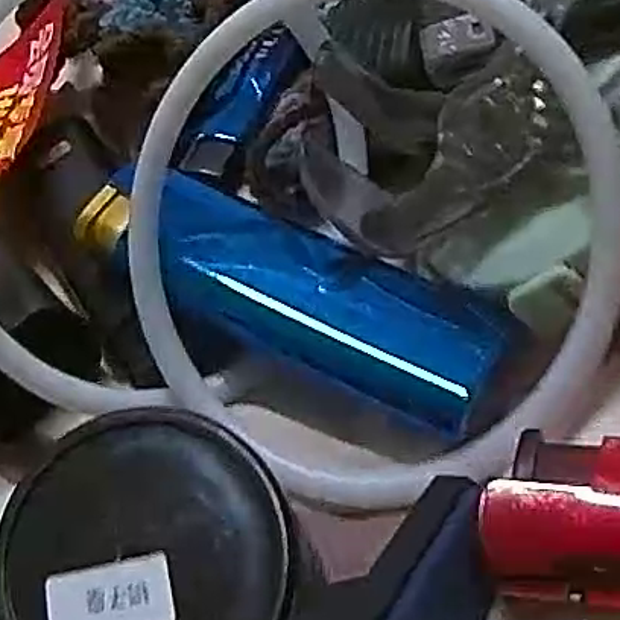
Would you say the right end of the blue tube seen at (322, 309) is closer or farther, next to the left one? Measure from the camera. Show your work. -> Ends: right (504, 388); left (144, 224)
Axis, left to right (right, down, forward): x=0.83, y=0.36, z=-0.42
Result: closer
